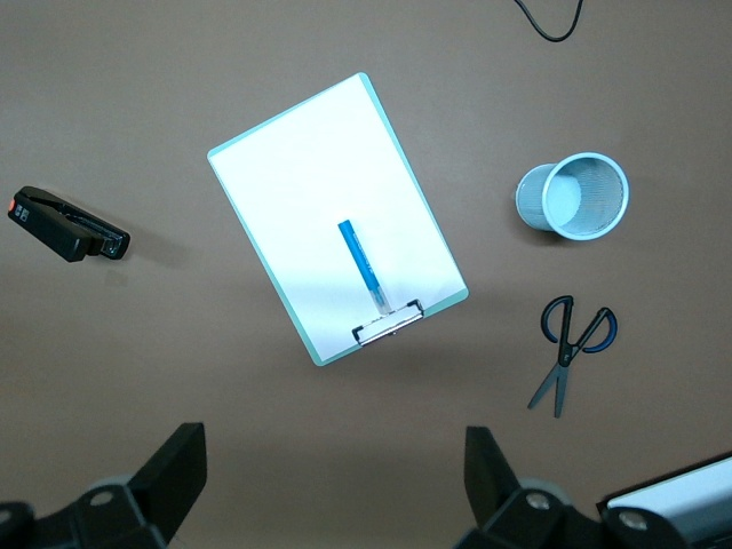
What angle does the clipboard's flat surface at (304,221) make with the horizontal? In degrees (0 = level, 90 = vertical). 0°.
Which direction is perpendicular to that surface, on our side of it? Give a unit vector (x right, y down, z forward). x=-0.04, y=0.13, z=-0.99
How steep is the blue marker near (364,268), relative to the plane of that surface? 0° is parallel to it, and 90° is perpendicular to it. 4°.
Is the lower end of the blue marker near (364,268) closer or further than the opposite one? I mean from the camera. Further.
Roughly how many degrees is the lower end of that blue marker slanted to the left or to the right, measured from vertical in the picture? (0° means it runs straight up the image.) To the right by 26°.
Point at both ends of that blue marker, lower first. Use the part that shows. (387,314) and (342,222)
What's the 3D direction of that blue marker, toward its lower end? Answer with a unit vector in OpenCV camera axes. x=0.43, y=0.89, z=0.17
